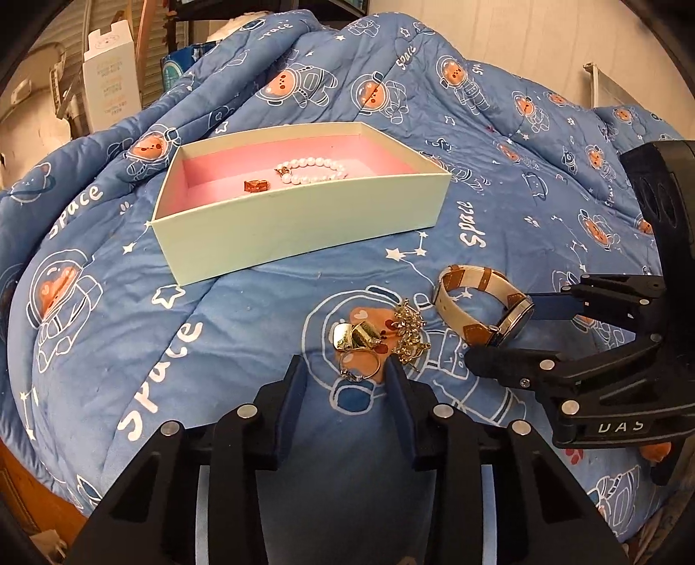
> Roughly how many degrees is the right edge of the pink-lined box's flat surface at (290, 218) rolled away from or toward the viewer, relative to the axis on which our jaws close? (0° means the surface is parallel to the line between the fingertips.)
Away by 25 deg
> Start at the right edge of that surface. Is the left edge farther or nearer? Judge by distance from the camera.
Nearer
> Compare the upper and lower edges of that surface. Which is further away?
Lower
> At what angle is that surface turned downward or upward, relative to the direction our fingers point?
Down by 35 deg
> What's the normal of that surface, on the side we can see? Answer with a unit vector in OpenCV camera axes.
x=0.42, y=0.68, z=-0.60
